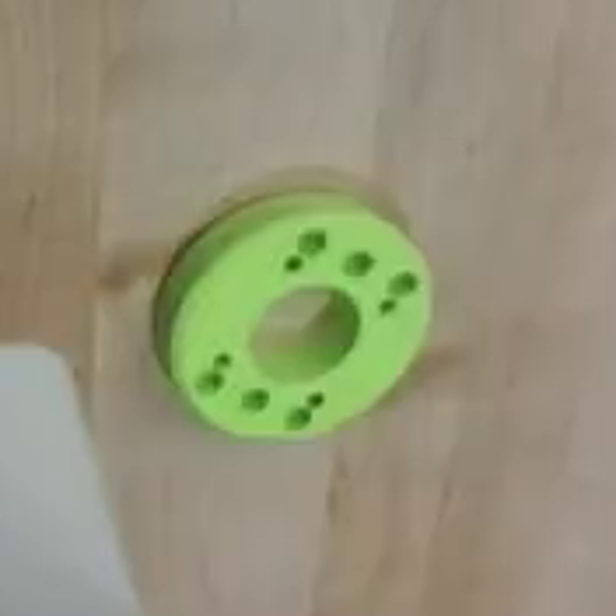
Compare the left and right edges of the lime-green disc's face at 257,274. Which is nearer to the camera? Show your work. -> Normal (right, down, forward): (0.45, 0.49, -0.75)
Result: The left edge
